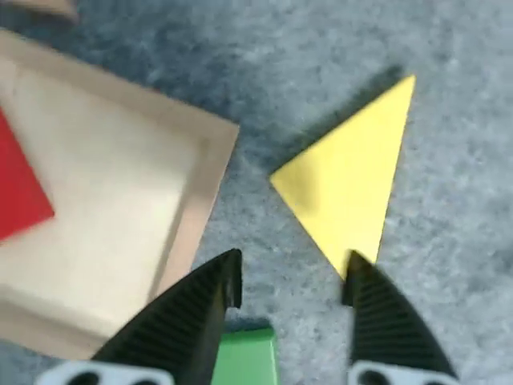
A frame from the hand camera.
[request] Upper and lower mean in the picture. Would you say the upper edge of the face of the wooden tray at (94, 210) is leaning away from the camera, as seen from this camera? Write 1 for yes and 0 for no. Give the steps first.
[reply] Normal (right, down, forward): [-0.03, 0.17, -0.99]
Result: 0
